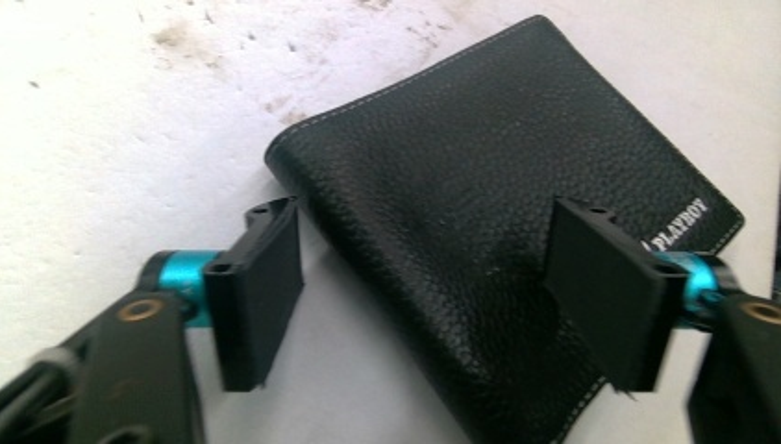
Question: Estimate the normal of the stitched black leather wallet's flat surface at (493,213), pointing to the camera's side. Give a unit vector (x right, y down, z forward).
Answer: [0.22, -0.39, -0.89]

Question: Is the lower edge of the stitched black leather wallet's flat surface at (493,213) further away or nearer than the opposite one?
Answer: nearer

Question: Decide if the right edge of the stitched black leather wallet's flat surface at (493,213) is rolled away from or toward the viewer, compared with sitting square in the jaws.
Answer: away

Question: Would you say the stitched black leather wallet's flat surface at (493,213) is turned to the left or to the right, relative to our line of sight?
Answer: right

